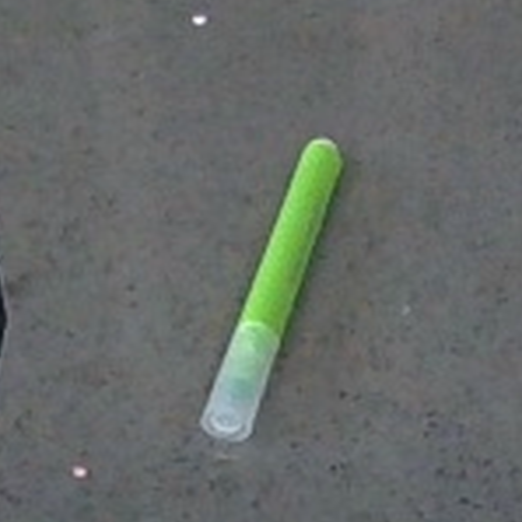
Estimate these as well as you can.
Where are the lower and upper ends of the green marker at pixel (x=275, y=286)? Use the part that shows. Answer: (x=218, y=439) and (x=328, y=141)
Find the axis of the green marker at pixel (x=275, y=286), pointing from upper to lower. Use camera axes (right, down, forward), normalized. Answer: x=-0.26, y=0.69, z=-0.68
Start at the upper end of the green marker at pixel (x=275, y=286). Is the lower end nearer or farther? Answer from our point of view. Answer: nearer
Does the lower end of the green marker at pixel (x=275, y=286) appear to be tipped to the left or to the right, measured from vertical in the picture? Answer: left
